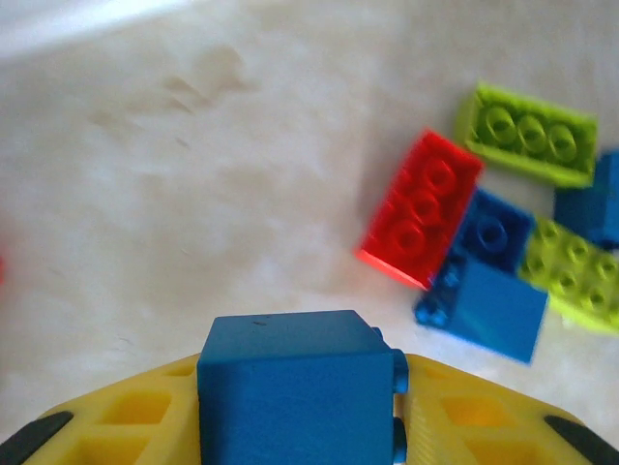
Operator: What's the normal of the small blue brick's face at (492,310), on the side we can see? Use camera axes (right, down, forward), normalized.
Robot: (0.13, -0.14, -0.98)
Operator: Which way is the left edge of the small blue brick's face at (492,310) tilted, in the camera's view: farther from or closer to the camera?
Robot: closer
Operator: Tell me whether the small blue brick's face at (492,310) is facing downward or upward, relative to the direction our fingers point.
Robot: up
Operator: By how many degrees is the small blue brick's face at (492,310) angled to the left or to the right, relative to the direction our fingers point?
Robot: 8 degrees right
